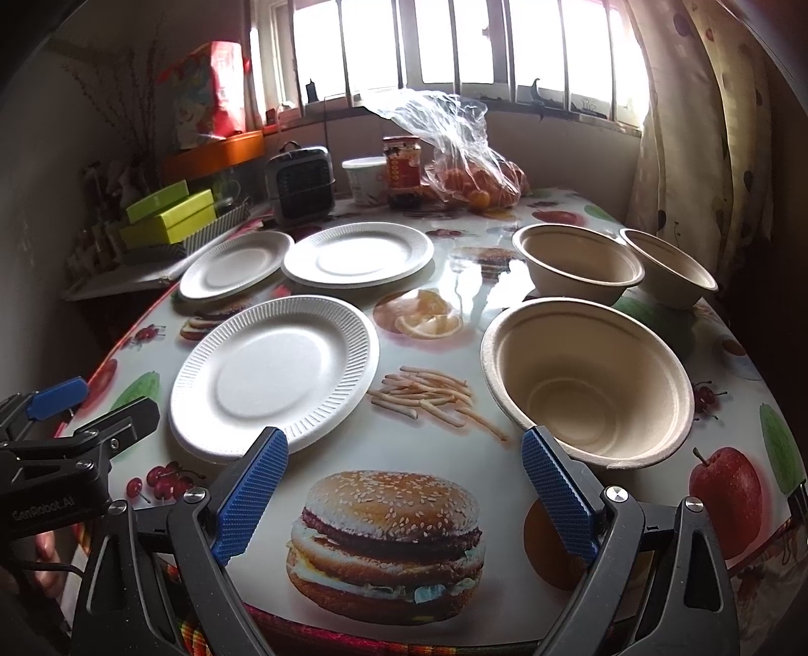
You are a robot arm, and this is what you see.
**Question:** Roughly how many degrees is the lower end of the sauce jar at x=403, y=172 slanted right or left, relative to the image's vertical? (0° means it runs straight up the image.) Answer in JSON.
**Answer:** {"direction": "right", "degrees": 2}

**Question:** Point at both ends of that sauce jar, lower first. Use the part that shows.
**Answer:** x=404, y=209 and x=402, y=135

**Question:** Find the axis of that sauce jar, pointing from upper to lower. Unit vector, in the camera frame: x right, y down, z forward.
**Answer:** (0.03, 0.80, 0.60)

